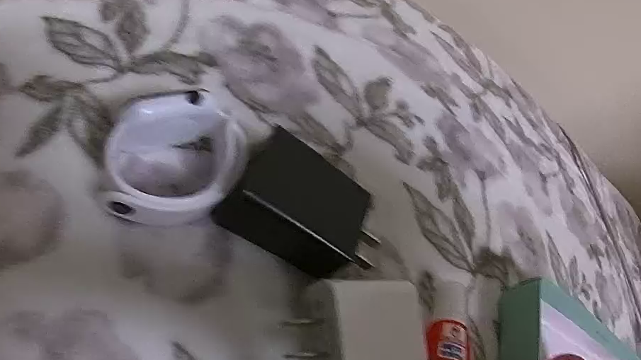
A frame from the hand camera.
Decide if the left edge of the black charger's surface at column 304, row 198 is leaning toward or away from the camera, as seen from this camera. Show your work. Normal (right, down, forward): [0.56, -0.42, -0.72]
Result: Toward the camera
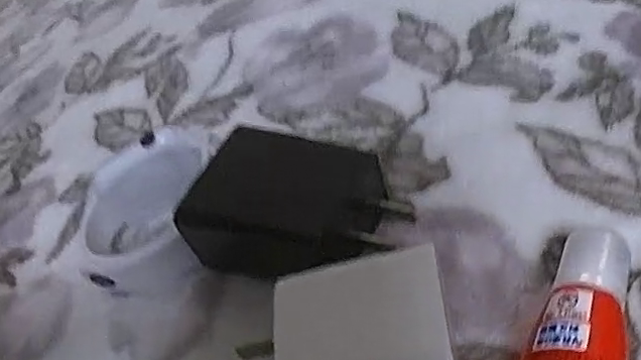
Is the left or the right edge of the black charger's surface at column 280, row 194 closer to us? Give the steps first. Normal (right, down, forward): [-0.22, -0.65, -0.73]
Result: The right edge
